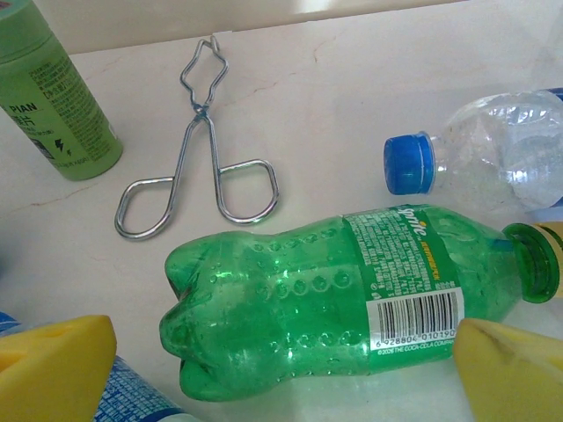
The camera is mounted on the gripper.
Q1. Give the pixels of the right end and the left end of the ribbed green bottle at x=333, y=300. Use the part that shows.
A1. x=520, y=251 and x=161, y=345

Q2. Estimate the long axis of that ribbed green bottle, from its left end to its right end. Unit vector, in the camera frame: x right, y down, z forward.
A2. [0.97, -0.25, 0.00]

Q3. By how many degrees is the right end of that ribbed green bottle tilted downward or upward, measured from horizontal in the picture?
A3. Upward by 15°

